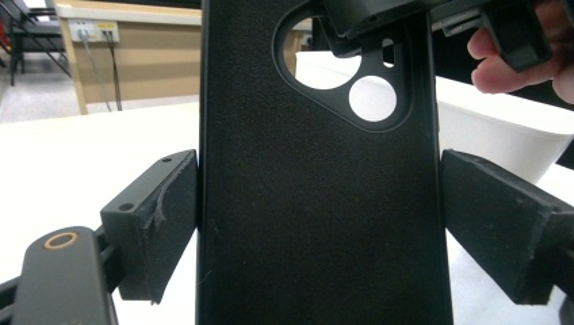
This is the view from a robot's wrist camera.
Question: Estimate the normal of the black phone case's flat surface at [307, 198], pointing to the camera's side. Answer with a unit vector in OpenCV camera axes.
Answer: x=0.00, y=-0.12, z=-0.99

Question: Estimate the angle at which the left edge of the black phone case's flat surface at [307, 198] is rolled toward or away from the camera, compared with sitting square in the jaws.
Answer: 0°.

